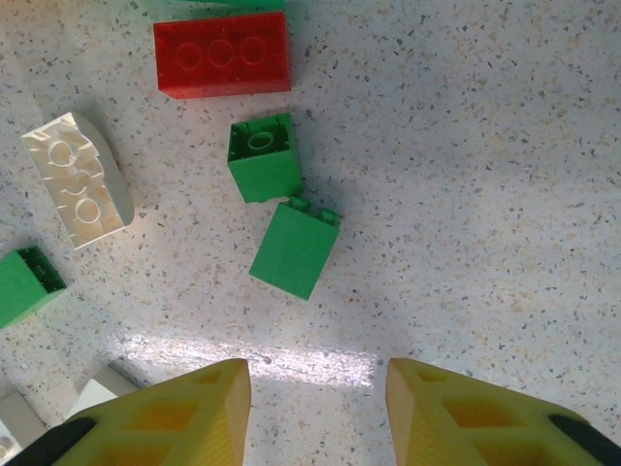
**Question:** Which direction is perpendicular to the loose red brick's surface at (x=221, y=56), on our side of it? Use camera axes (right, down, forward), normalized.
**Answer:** [-0.07, 0.10, -0.99]

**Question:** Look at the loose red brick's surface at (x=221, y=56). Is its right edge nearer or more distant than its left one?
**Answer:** nearer

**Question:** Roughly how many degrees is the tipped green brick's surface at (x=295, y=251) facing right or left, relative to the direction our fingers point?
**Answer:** 3° left

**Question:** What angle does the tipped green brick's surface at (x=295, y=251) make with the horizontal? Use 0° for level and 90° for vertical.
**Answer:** 1°

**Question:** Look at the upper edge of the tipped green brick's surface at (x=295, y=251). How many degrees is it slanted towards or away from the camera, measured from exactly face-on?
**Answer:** 9° towards the camera

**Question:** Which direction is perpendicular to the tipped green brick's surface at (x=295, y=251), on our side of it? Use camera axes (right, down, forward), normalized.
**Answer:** [-0.07, 0.11, -0.99]

